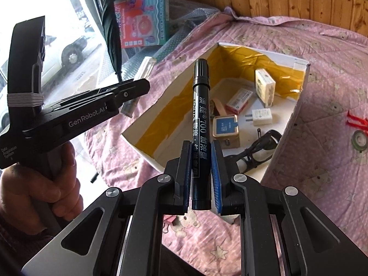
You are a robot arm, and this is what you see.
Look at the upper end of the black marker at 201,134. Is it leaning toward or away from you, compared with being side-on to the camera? away
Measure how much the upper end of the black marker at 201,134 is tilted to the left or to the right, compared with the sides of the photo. 0°
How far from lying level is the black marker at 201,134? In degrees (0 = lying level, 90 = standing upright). 10°
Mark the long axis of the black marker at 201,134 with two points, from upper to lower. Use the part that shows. 201,59 and 201,210
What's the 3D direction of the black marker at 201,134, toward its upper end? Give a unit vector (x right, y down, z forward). x=0.04, y=-0.95, z=0.32
